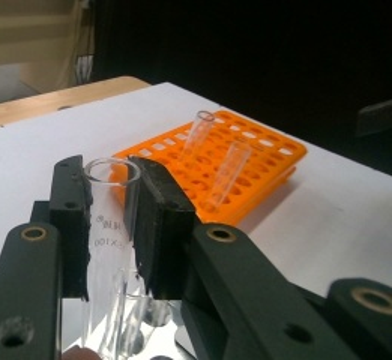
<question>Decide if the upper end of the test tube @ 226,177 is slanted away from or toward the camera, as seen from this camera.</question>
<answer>Toward</answer>
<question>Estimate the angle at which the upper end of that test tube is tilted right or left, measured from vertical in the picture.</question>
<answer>Right by 28 degrees</answer>
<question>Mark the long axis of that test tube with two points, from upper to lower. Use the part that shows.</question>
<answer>244,142 and 208,211</answer>
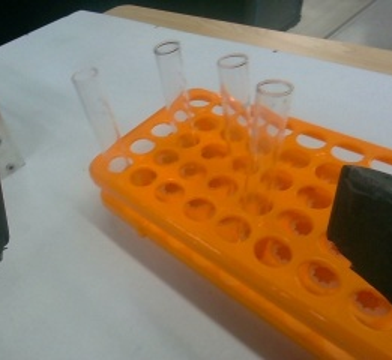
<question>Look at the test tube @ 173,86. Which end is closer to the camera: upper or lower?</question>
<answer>Upper</answer>
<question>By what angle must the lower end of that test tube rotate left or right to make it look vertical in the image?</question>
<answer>Turn it left by 11 degrees</answer>
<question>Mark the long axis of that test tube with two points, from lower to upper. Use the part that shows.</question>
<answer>182,128 and 165,41</answer>
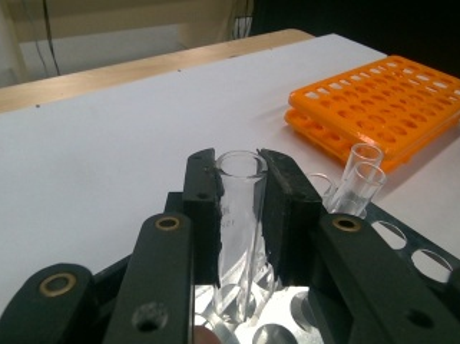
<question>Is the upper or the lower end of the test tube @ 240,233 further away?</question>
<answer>Lower</answer>
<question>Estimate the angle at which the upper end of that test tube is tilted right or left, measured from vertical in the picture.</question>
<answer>Right by 5 degrees</answer>
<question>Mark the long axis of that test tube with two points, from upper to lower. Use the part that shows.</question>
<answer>247,151 and 232,322</answer>
